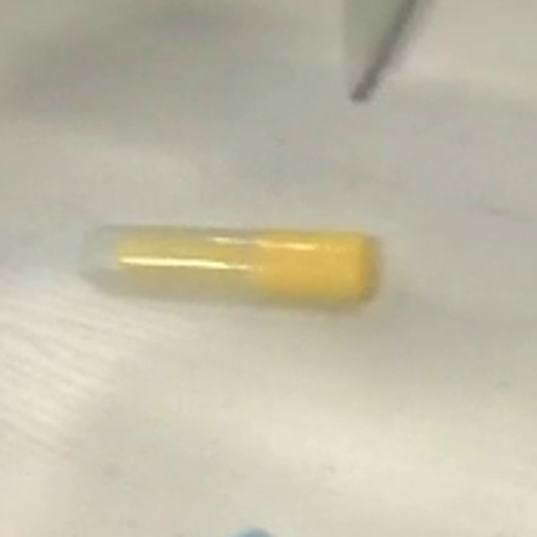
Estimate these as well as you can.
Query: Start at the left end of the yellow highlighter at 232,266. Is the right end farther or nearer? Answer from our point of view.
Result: Nearer
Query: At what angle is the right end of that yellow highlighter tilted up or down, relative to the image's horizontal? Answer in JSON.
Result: {"direction": "down", "degrees": 3}
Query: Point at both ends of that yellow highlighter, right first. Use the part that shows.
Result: 378,273 and 84,258
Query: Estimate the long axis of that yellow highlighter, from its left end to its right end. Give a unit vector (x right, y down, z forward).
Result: [0.85, 0.05, -0.52]
